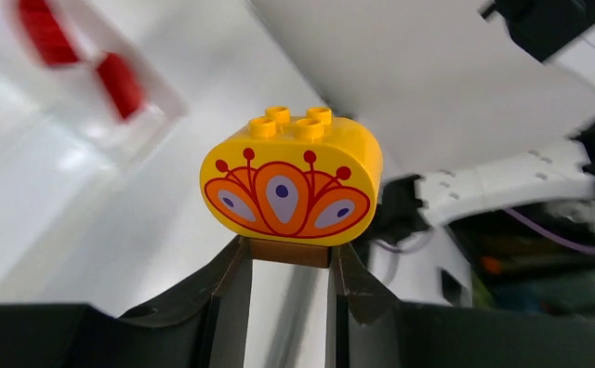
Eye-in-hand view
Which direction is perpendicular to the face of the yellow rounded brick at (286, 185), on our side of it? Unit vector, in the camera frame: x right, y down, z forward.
x=-0.22, y=0.53, z=-0.82
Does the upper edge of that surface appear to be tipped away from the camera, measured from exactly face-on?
no
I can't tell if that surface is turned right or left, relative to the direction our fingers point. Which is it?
left
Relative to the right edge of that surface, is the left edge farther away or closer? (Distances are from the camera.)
farther away
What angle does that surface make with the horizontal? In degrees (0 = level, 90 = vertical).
82°
